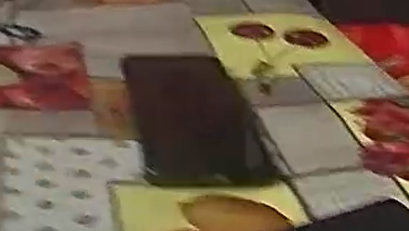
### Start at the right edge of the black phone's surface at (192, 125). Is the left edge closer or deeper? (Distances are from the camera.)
Closer.

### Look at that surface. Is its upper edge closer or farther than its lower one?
Farther.

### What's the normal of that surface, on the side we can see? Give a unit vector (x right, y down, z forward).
(0.09, -0.89, -0.46)

